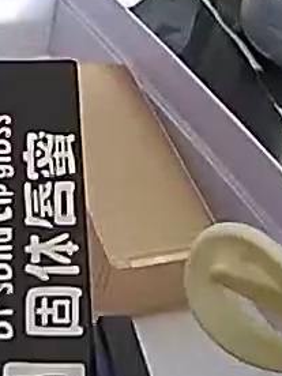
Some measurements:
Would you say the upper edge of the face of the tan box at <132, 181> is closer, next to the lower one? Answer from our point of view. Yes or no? no
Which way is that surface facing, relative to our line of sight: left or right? right
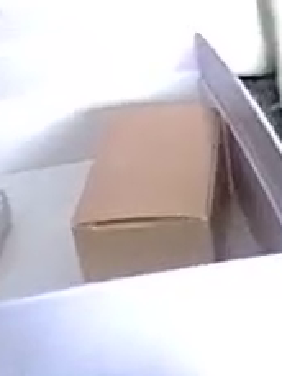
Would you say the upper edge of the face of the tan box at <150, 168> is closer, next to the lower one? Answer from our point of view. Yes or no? no
